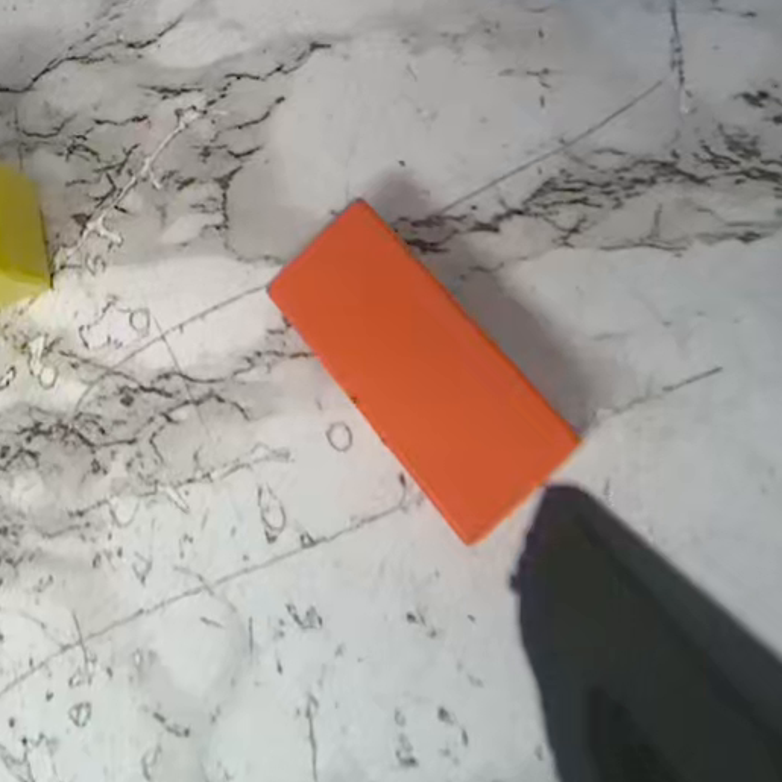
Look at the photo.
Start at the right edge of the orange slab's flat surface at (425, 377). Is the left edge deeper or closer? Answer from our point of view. Deeper.
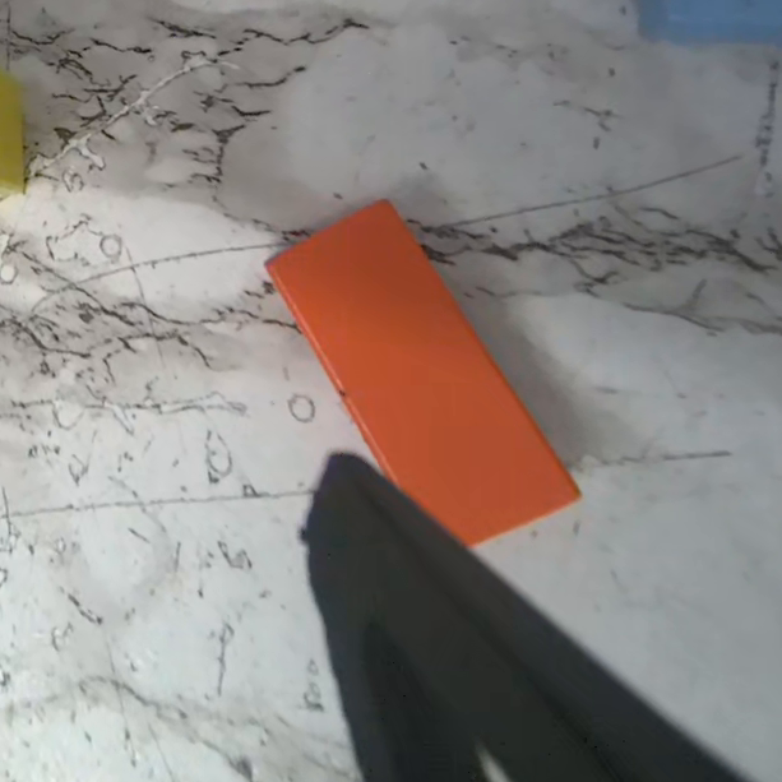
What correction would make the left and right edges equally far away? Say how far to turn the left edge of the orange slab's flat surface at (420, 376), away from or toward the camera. Turn it 5 degrees away from the camera.
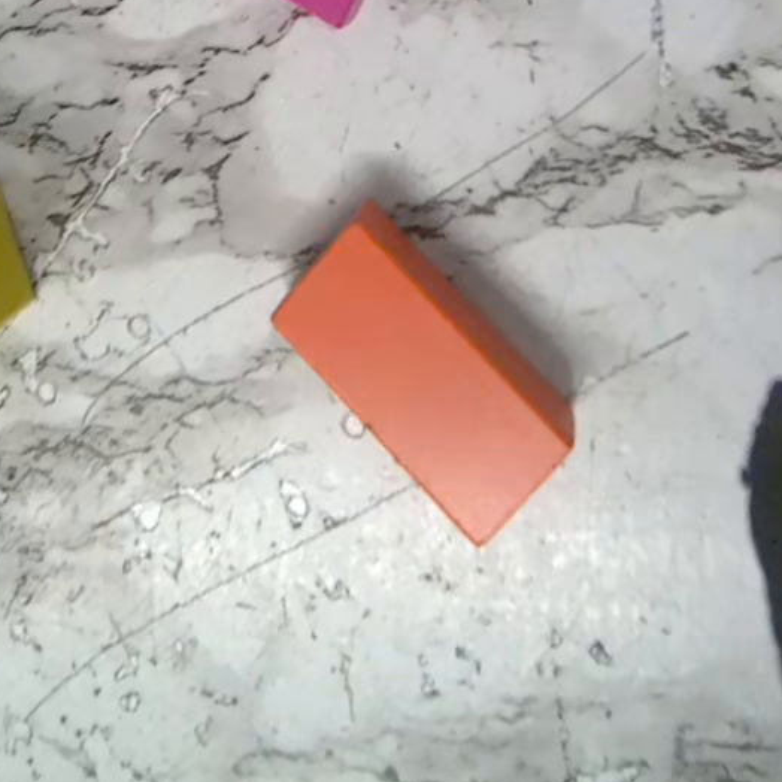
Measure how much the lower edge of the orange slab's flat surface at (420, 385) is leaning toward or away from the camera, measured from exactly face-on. 25 degrees away.
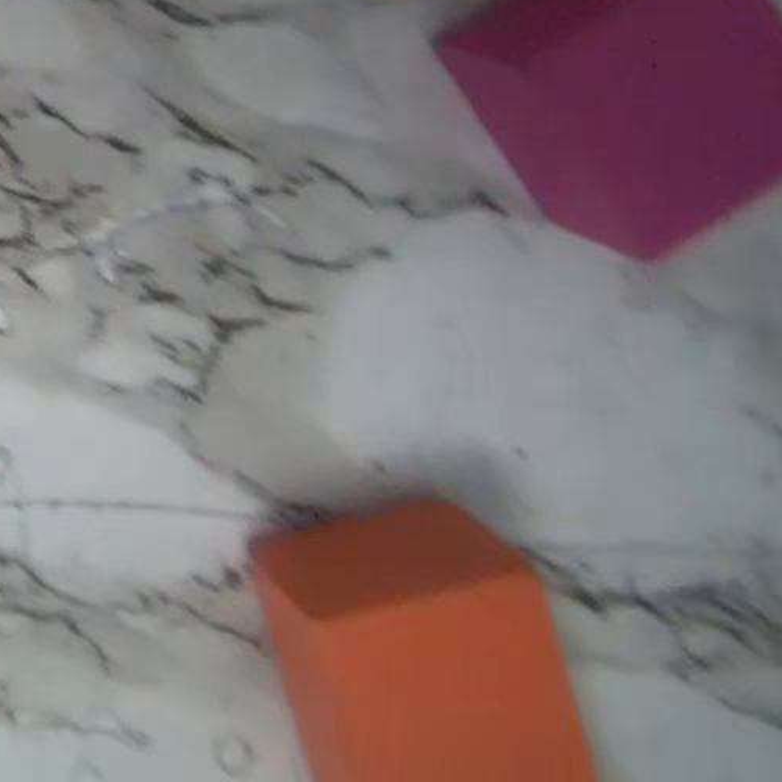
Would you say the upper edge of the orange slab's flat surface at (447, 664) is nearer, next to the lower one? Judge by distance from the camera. Yep.
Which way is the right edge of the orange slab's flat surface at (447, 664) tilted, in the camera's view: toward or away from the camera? Away.
